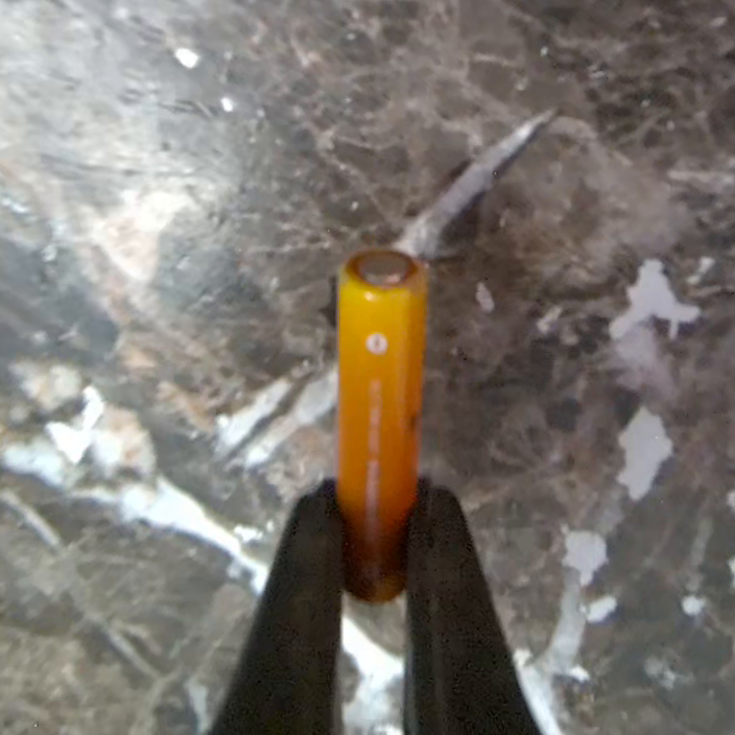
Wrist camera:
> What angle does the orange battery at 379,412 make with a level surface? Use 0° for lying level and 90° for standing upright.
3 degrees.
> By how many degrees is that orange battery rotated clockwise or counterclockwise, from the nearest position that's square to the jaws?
2 degrees CW.
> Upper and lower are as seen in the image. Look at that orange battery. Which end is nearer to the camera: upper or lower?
Upper.
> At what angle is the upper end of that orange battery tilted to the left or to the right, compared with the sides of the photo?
3 degrees right.
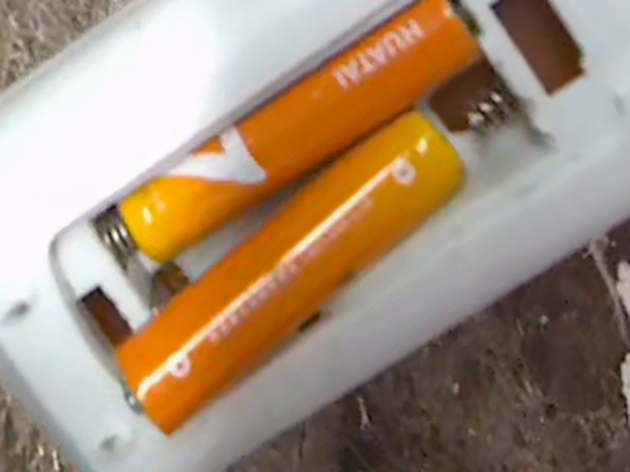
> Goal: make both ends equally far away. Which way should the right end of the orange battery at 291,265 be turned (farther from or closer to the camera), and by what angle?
Turn it 3 degrees farther from the camera.
